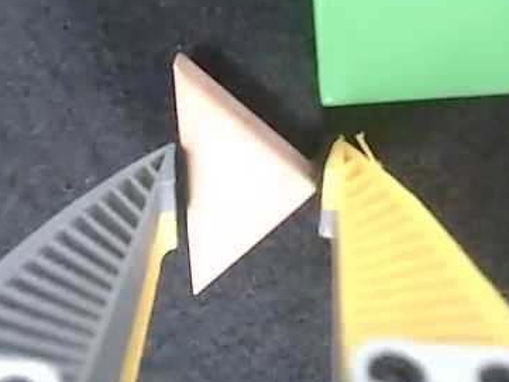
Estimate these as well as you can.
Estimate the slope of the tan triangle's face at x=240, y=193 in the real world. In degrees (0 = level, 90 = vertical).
7 degrees.

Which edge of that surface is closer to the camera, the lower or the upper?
Upper.

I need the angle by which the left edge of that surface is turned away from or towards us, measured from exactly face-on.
Away by 11 degrees.

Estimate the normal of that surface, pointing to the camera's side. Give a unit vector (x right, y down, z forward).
x=-0.15, y=0.52, z=-0.84

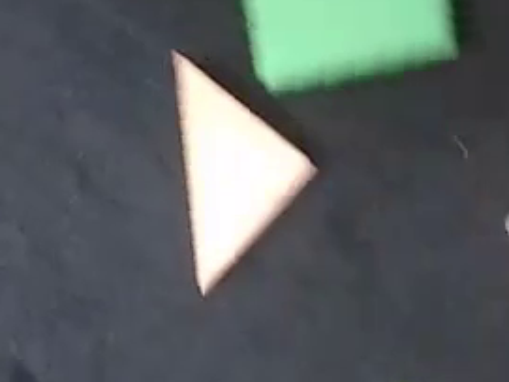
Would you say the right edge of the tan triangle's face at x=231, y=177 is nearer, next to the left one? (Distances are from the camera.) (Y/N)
Y

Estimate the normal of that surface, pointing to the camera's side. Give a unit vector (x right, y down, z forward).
x=-0.22, y=0.08, z=-0.97

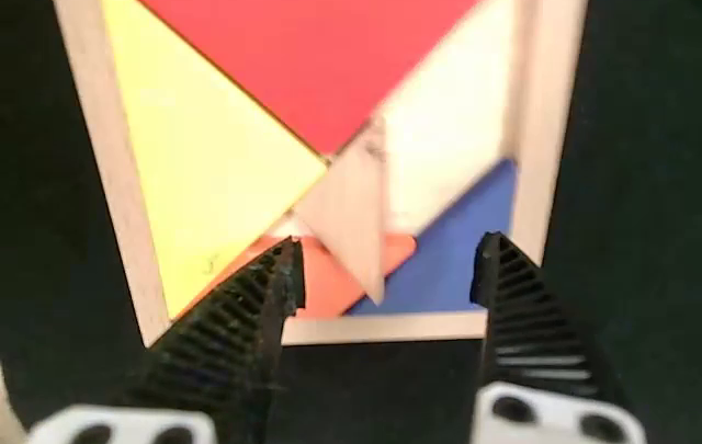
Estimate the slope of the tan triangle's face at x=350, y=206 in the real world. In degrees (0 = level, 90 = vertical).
7 degrees.

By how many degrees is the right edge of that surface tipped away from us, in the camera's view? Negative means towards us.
-1

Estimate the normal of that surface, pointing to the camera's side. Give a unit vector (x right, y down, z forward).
x=-0.02, y=0.46, z=-0.89

